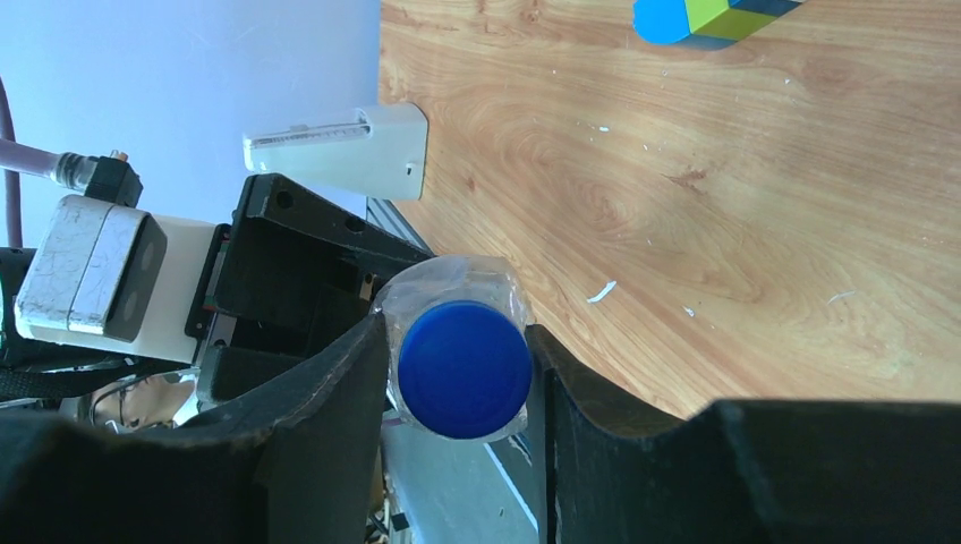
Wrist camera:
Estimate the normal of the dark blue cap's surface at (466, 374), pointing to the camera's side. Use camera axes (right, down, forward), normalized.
x=0.02, y=0.04, z=-1.00

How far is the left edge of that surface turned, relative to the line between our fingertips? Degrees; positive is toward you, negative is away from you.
2

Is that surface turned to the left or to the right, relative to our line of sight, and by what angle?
0°

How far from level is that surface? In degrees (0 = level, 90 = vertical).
65°

